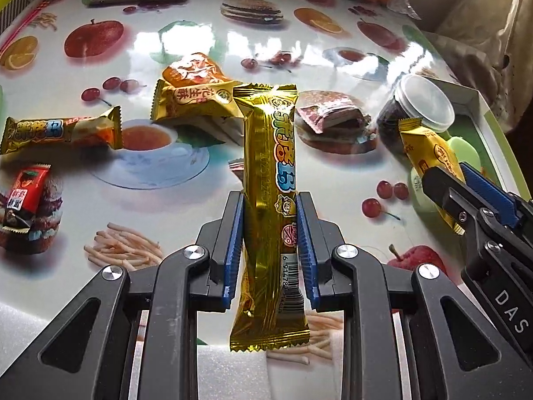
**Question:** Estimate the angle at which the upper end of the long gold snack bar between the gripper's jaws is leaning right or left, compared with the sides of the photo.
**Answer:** 0°

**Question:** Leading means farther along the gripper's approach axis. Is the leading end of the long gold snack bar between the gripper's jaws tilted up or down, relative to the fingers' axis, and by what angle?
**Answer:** 51° up

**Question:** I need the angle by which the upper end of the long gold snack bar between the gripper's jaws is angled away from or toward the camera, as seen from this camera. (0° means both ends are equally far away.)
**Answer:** 6° away

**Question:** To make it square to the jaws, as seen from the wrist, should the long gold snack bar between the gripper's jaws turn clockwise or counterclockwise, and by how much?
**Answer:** Turn it 1° counterclockwise

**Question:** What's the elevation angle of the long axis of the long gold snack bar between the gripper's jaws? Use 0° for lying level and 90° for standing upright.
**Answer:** 13°

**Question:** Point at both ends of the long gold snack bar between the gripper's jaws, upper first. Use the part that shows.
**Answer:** x=270, y=84 and x=268, y=351

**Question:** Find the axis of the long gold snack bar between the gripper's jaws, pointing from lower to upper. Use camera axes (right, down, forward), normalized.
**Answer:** [0.01, -0.99, 0.16]

